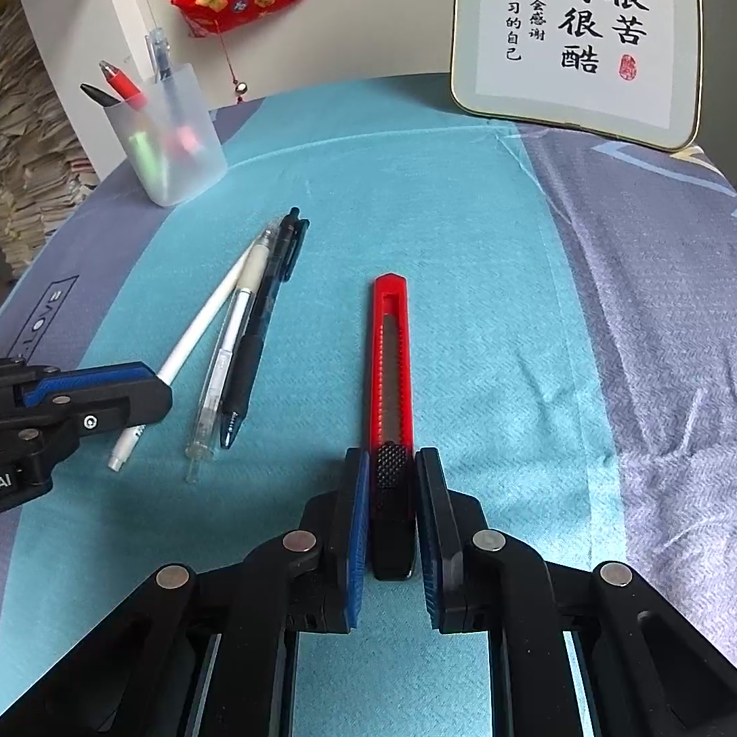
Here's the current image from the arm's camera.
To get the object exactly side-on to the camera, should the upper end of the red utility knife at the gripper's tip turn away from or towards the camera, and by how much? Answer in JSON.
{"turn": "towards", "degrees": 33}
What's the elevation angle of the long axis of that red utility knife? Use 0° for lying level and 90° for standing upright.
1 degree
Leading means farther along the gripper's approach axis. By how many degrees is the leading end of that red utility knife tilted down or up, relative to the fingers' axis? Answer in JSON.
{"direction": "up", "degrees": 37}
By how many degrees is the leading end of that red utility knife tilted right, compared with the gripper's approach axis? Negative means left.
-1
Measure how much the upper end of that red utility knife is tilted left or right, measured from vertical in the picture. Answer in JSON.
{"direction": "left", "degrees": 1}
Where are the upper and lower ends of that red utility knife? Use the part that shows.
(x=387, y=274) and (x=394, y=579)
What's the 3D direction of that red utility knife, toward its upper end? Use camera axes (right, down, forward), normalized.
x=0.01, y=-0.81, z=0.59
